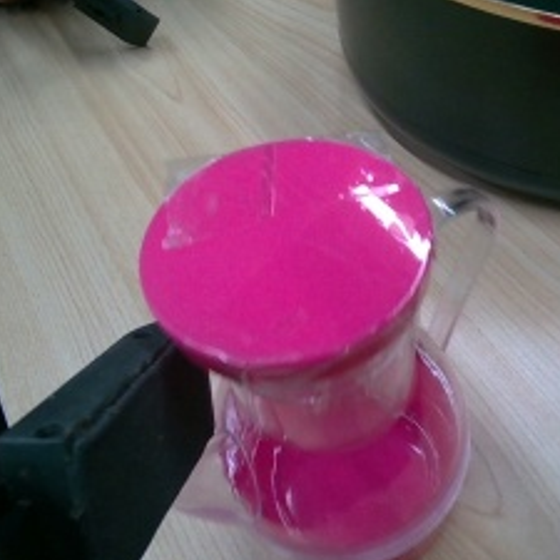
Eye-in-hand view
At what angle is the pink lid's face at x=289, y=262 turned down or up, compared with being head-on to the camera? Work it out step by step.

Normal (right, down, forward): (-0.22, -0.54, -0.81)
Result: Up by 35°

